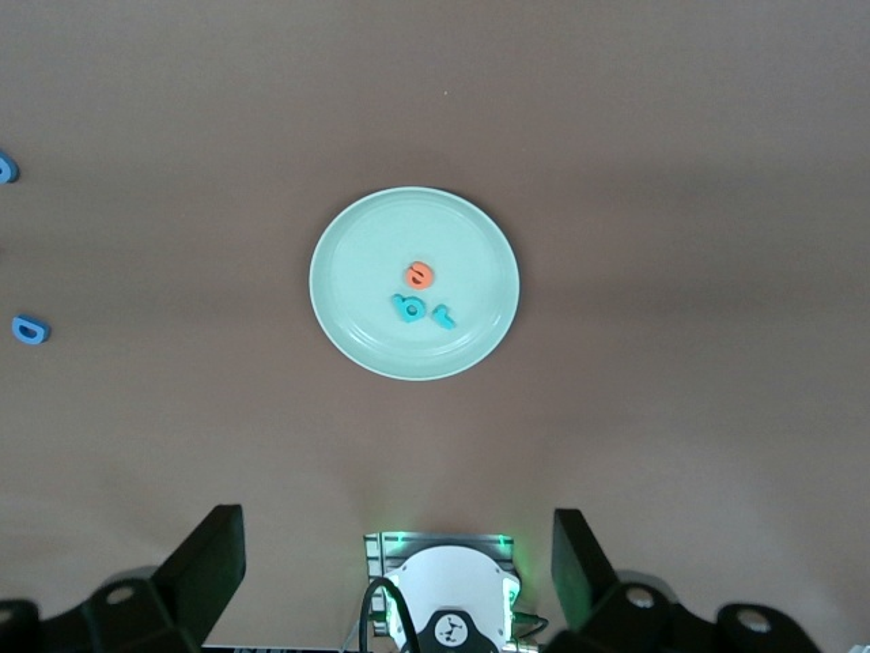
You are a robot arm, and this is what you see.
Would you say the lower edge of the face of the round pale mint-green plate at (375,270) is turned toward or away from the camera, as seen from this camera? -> Away
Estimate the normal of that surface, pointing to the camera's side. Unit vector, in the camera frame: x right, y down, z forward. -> [-0.03, 0.46, -0.89]
